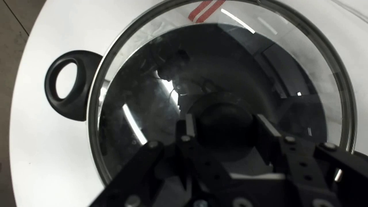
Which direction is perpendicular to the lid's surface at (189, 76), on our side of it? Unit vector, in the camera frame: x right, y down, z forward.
x=-0.05, y=-0.01, z=-1.00

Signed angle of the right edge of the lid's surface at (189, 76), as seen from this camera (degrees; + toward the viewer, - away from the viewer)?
1

